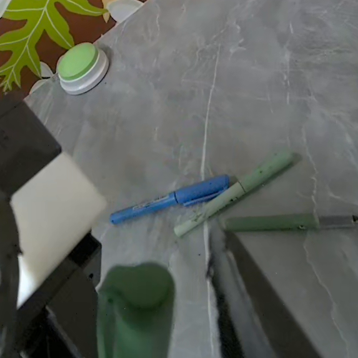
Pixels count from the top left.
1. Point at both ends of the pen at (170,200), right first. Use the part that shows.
(231,182) and (110,219)
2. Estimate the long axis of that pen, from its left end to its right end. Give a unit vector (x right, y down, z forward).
(0.92, -0.28, -0.27)
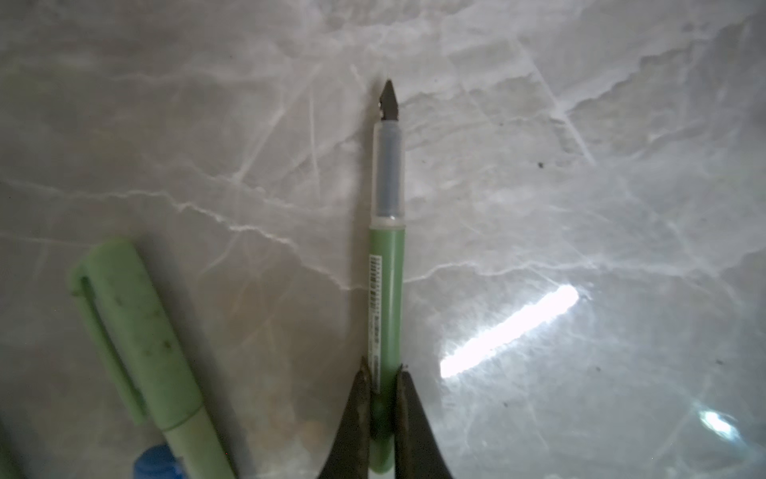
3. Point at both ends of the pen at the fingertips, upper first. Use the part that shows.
(389,79) and (380,473)
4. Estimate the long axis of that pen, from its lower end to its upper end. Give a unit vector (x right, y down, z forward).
(0.02, -1.00, -0.02)
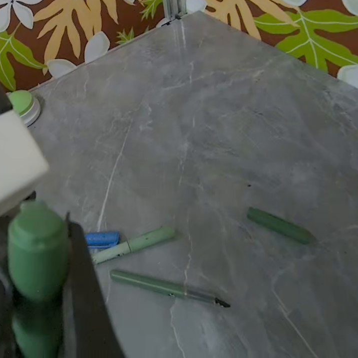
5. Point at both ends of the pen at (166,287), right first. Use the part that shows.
(229,303) and (109,274)
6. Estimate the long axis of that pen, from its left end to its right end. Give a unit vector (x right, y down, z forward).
(0.99, 0.03, -0.10)
